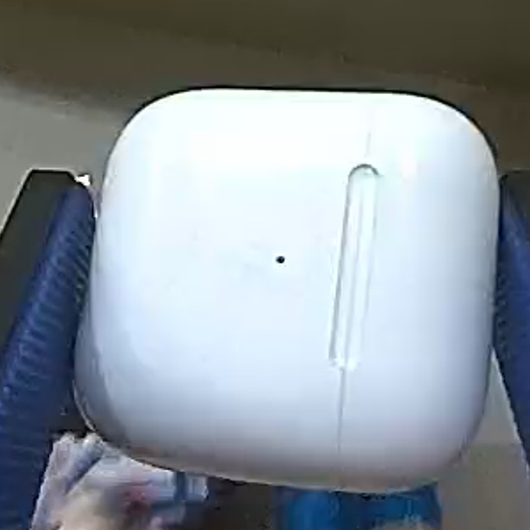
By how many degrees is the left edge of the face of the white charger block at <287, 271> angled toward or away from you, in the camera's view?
6° away from me
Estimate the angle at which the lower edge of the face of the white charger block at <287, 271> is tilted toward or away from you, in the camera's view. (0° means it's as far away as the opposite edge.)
11° toward me
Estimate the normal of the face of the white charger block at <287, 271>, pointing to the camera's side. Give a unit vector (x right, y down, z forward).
[-0.13, -0.19, -0.97]
